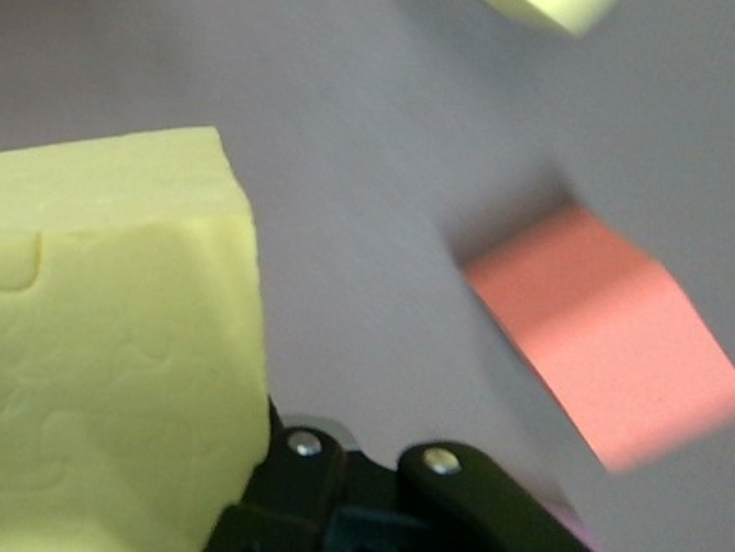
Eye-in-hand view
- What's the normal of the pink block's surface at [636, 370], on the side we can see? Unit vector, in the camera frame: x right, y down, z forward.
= (0.18, 0.42, -0.89)
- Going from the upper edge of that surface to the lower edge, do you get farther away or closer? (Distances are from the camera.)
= Farther away.
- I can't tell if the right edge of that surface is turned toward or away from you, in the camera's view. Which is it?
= Away from me.
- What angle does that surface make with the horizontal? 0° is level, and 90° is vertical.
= 1°.
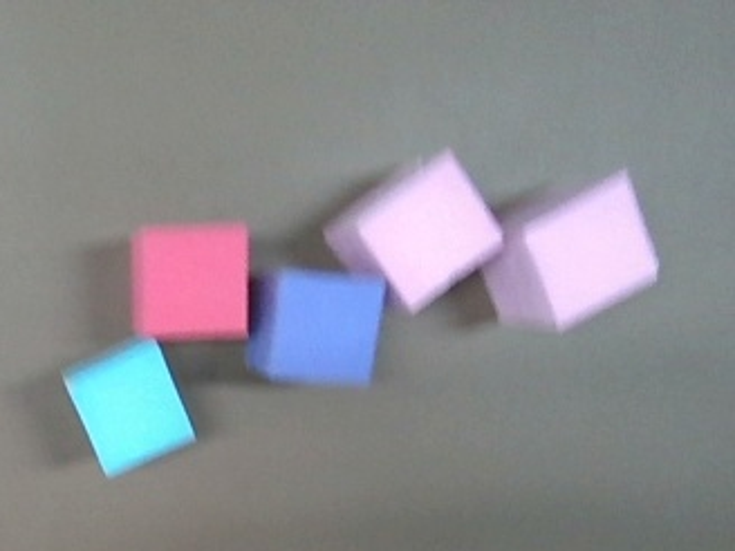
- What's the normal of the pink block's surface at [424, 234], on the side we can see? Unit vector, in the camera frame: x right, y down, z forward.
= (0.34, 0.01, -0.94)
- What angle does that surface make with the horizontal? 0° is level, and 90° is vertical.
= 1°.
